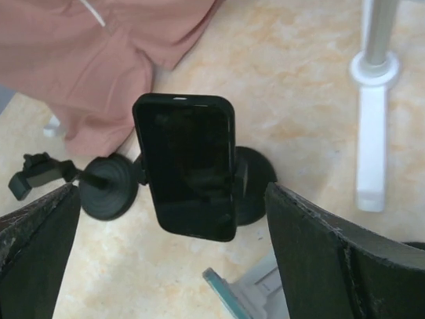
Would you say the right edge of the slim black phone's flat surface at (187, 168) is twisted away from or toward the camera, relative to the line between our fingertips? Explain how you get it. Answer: Normal (right, down, forward): (-0.20, 0.62, -0.76)
Line between the fingertips: (0.99, 0.00, 0.10)
Result: Toward
